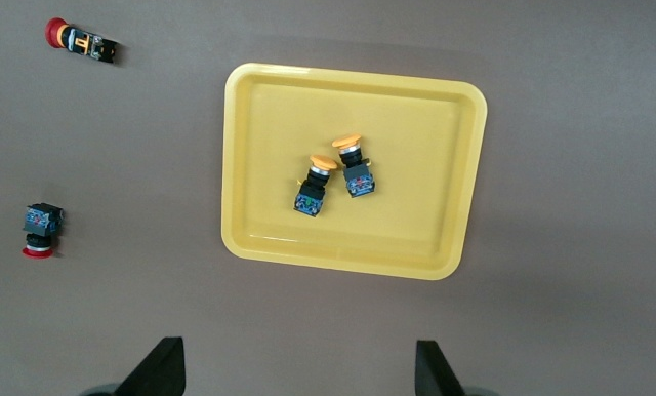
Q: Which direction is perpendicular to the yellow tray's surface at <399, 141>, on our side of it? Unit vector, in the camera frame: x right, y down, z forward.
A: x=-0.10, y=0.22, z=-0.97
